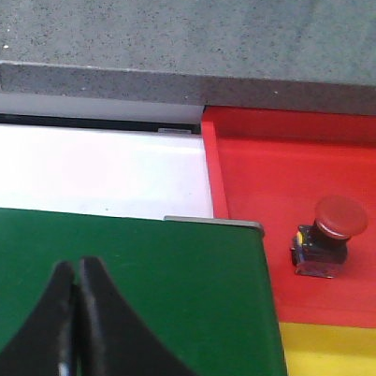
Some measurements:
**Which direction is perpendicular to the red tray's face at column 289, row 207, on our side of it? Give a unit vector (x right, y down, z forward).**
(0.17, -0.63, -0.76)

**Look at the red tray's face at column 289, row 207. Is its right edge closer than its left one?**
No.

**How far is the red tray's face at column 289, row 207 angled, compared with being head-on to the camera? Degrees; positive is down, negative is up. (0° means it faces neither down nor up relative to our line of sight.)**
-40

